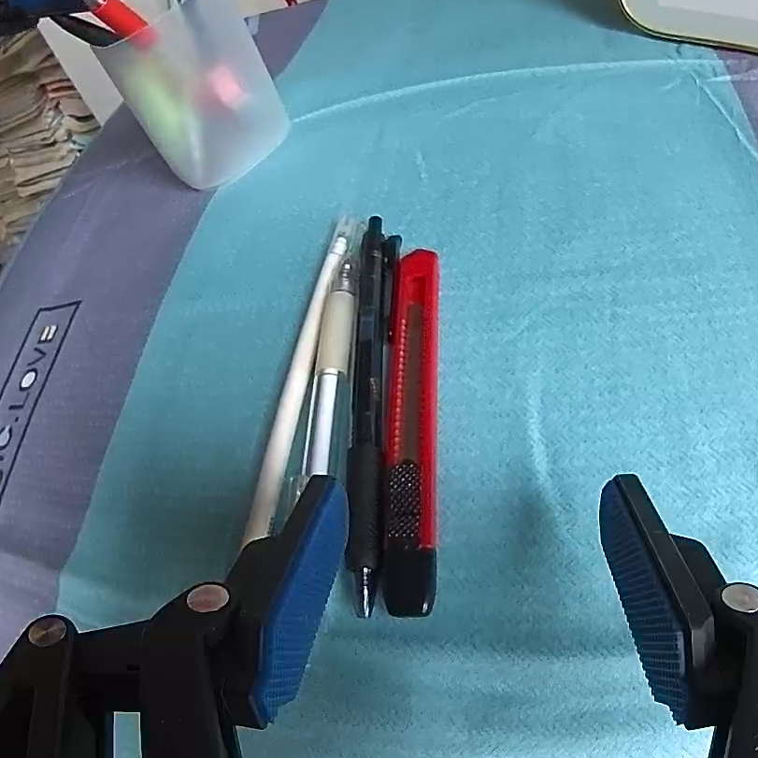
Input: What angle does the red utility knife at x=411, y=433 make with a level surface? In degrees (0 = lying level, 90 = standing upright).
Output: 3 deg
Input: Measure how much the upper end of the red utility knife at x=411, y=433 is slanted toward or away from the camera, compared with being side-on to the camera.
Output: 31 deg away
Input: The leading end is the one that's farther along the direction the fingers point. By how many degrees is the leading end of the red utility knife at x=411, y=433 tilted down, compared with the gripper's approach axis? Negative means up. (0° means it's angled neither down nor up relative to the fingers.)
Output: -38
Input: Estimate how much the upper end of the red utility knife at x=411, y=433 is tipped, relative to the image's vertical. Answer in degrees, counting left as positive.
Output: -2
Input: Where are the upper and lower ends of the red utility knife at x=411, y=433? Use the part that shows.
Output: x=418, y=249 and x=408, y=616
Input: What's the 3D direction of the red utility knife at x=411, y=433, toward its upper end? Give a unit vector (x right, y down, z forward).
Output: [0.07, -0.84, 0.54]
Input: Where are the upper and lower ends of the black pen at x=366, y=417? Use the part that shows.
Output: x=377, y=216 and x=364, y=617
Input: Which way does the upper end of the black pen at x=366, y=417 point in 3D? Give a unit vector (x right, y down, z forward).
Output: [0.03, -0.86, 0.52]
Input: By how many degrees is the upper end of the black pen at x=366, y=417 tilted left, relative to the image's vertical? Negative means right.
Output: -2
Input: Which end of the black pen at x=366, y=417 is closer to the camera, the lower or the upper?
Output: lower
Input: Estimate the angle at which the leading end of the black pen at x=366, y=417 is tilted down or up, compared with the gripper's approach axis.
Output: 40 deg up
